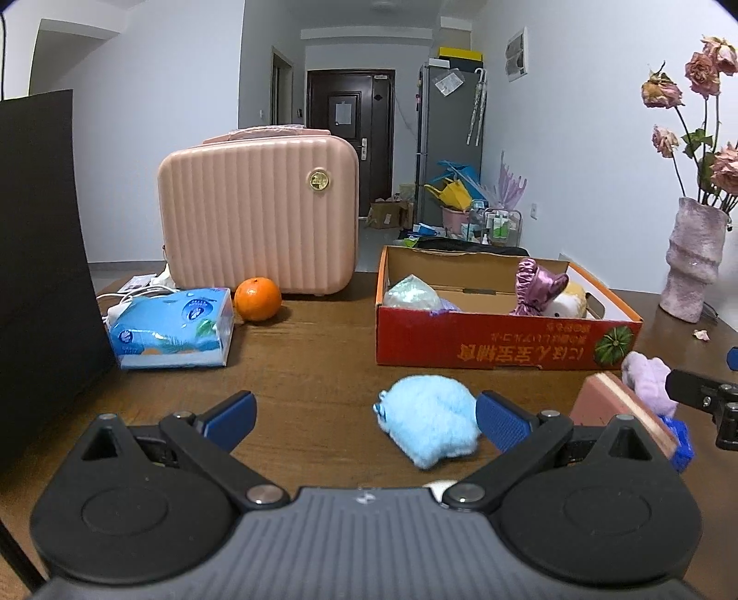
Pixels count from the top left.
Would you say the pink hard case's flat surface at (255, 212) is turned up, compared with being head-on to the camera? no
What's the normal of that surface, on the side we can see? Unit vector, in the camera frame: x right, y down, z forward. x=0.00, y=0.41, z=-0.91
